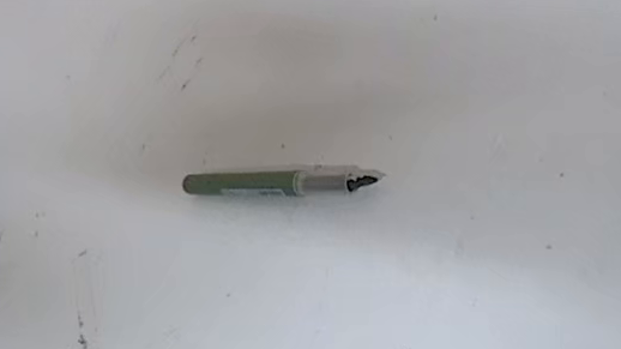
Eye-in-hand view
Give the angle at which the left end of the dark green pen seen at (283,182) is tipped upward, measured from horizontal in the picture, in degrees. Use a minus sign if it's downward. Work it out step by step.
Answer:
Ends: left (181,186); right (383,178)
Result: -2
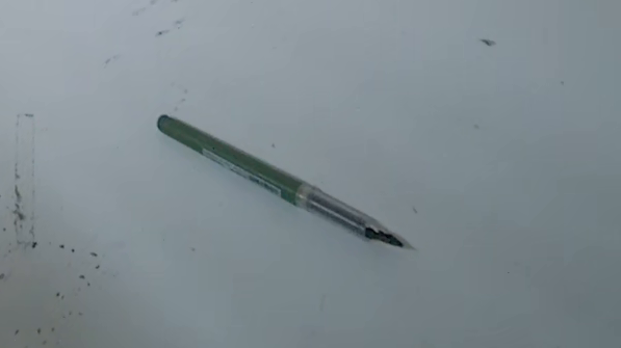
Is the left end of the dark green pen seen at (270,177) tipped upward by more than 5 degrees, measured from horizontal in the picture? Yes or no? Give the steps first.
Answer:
Ends: left (157,120); right (406,246)
Result: yes
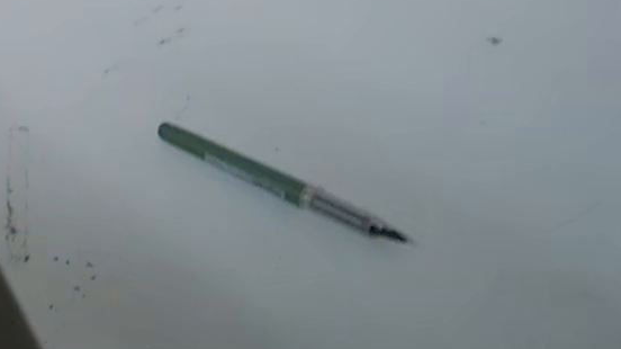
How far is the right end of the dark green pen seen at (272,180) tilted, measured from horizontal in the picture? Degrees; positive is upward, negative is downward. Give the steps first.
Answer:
Ends: right (406,241); left (158,129)
Result: -24
